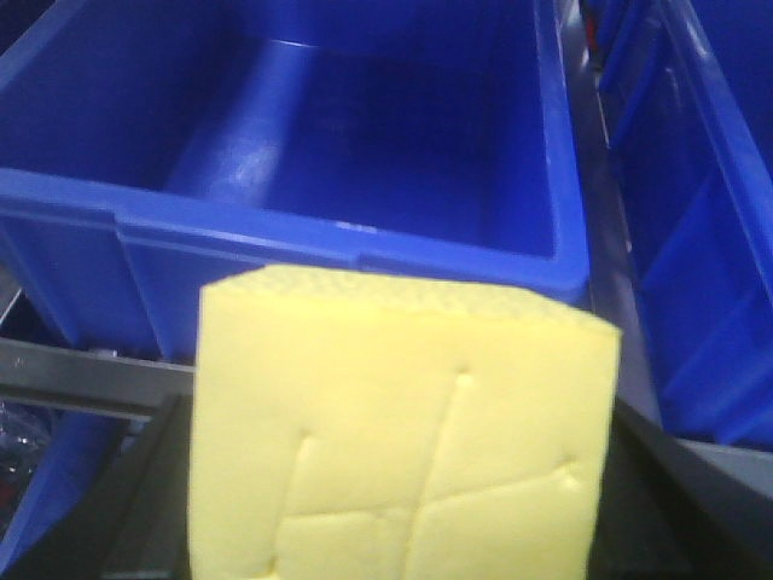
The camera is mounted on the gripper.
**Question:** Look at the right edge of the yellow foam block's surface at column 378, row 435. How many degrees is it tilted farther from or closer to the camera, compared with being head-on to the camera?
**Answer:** 3 deg farther from the camera

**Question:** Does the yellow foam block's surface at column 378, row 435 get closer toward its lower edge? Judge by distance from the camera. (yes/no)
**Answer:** no

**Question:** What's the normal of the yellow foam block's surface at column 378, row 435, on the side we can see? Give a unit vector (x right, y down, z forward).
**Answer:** x=0.06, y=0.17, z=-0.98

